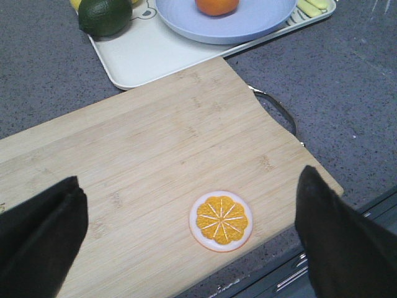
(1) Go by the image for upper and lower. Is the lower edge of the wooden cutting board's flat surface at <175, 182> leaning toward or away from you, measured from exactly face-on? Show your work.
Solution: Normal (right, down, forward): (-0.05, -0.56, -0.83)
Result: toward me
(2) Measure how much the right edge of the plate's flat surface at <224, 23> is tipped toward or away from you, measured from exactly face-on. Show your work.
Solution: Normal (right, down, forward): (-0.05, -0.56, -0.83)
Result: 0 degrees
